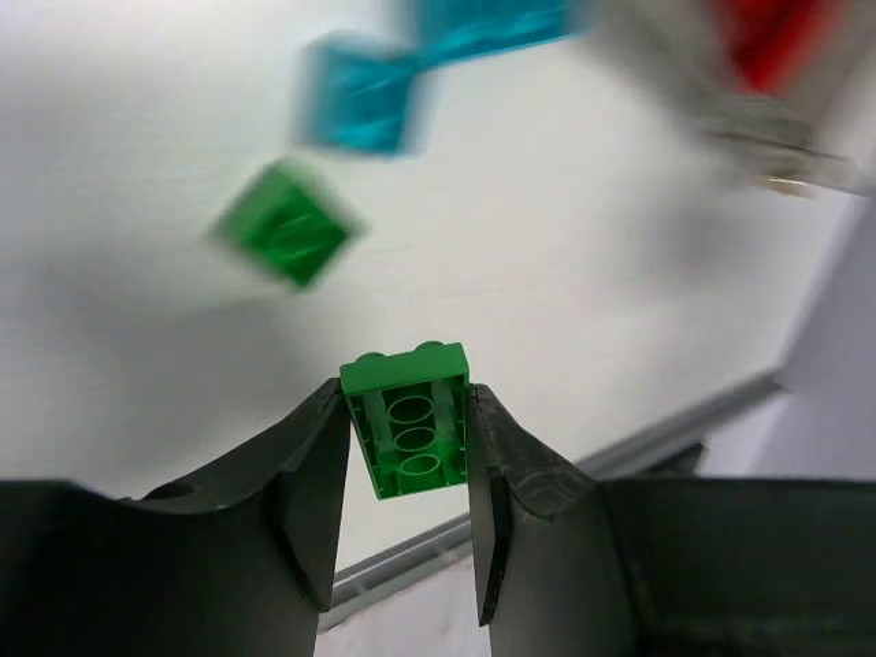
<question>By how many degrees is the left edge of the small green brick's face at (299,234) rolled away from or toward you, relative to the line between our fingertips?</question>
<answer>Toward me by 37 degrees.</answer>
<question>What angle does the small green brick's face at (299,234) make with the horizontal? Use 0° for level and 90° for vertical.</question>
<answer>4 degrees.</answer>
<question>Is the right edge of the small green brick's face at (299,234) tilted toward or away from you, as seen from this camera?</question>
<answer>Away from me.</answer>
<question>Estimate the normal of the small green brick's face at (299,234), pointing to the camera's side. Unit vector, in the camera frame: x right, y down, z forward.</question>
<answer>[0.61, 0.40, -0.69]</answer>
